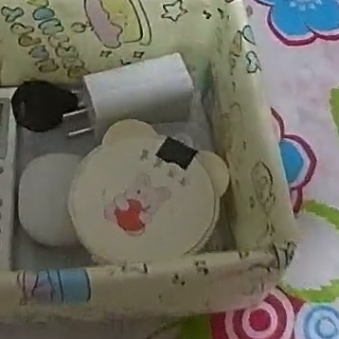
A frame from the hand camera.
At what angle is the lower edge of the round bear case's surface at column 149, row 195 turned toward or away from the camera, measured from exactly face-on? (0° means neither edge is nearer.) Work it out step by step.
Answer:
Normal (right, down, forward): (0.08, -0.43, -0.90)
Result: Toward by 23 deg.
